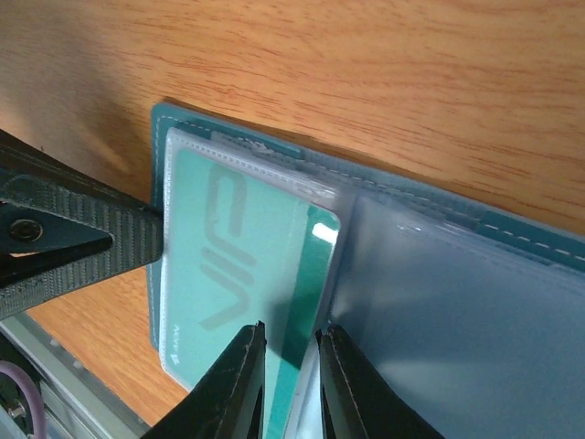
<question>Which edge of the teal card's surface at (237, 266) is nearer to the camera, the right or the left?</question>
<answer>Right.</answer>
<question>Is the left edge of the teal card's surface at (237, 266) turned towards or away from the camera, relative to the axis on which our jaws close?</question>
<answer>Away.</answer>
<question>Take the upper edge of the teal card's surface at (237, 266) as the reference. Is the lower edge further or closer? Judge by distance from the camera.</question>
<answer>Further.</answer>
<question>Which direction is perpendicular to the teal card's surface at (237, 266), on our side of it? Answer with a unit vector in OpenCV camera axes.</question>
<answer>[-0.57, 0.23, -0.79]</answer>
